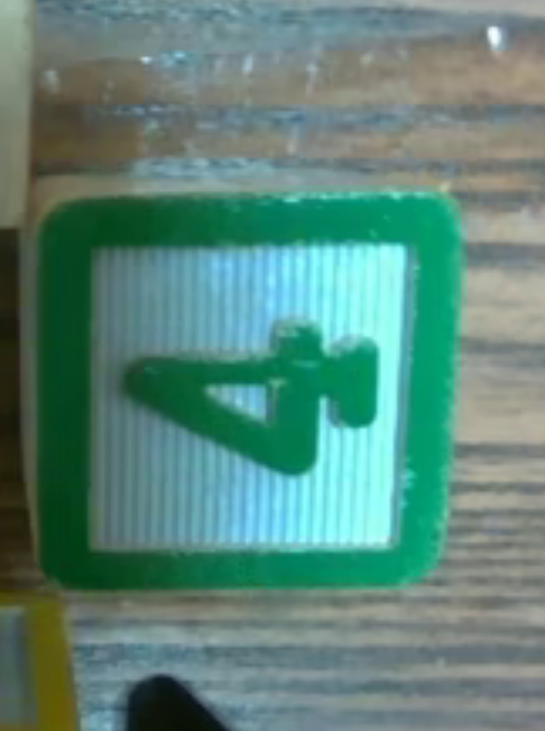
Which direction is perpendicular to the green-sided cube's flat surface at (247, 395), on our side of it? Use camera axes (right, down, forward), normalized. x=0.25, y=0.20, z=-0.95
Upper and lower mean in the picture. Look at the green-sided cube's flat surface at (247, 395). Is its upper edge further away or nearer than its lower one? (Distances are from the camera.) Nearer
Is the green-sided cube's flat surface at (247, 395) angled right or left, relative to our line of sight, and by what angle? Right by 13 deg
